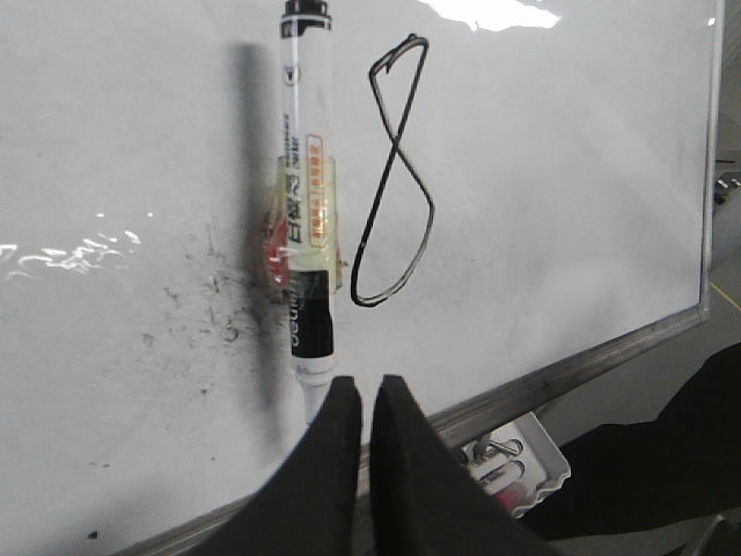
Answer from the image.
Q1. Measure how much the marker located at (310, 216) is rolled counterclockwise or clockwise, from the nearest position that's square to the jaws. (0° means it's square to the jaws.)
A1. 3° counterclockwise.

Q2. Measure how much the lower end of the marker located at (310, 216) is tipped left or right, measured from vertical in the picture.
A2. 2° right.

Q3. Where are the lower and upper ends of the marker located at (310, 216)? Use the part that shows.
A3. (317, 420) and (302, 0)

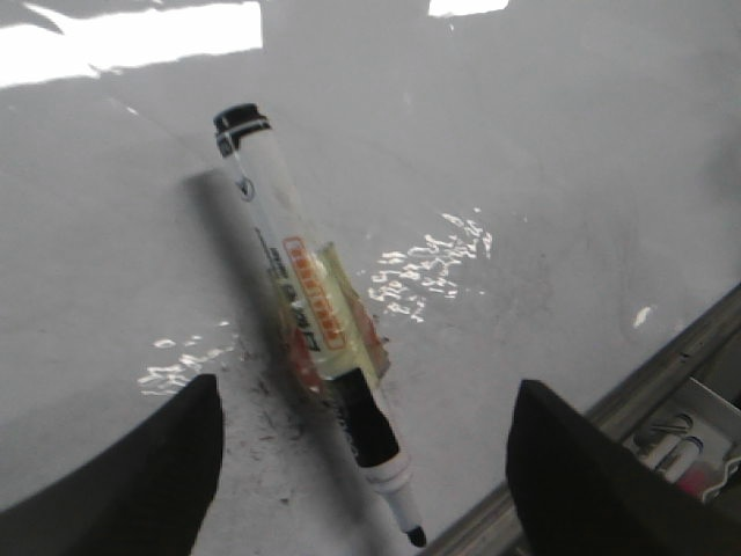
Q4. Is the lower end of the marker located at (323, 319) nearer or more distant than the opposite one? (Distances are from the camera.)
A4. More distant.

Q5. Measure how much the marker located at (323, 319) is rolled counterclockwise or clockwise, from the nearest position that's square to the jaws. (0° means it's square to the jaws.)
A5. 25° counterclockwise.

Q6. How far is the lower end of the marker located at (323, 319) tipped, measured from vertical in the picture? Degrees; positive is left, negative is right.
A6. -23

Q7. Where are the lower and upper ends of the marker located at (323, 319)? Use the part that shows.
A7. (420, 546) and (232, 107)

